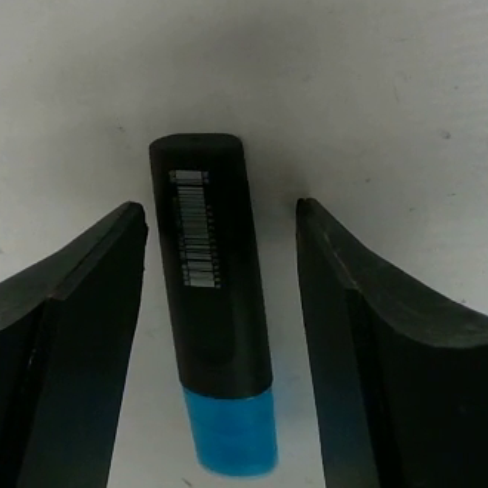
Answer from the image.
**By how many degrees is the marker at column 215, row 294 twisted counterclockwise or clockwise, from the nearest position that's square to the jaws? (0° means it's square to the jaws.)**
7° CCW.

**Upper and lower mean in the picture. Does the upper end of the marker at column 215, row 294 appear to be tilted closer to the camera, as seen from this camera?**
Yes.

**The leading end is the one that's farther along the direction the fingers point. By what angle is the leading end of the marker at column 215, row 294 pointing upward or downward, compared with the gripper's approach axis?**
56° up.

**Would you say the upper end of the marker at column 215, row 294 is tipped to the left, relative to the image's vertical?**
Yes.

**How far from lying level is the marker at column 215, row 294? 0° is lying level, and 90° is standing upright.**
5°.

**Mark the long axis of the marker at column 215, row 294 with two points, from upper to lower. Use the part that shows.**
column 190, row 133 and column 243, row 478

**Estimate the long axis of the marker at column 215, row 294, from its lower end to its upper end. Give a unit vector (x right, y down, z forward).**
(-0.12, -0.89, -0.44)

